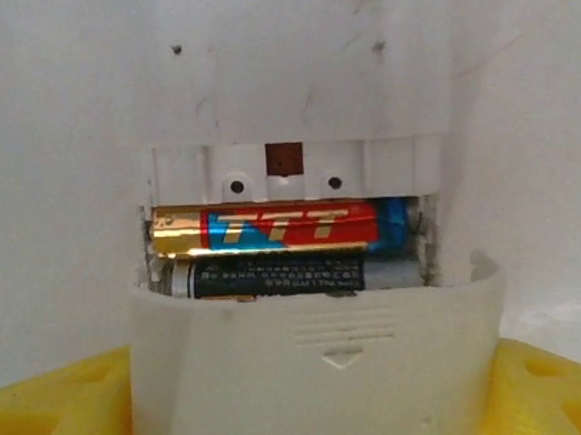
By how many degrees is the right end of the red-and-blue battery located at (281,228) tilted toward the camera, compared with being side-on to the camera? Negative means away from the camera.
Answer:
0
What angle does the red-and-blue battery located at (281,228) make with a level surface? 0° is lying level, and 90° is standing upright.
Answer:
3 deg
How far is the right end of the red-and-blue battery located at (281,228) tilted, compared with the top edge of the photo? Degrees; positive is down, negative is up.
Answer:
-3
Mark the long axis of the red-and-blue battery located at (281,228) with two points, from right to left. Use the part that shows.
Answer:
(410,221) and (150,235)
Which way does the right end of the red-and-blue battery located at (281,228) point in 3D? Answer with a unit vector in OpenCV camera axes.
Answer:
(1.00, -0.05, 0.02)
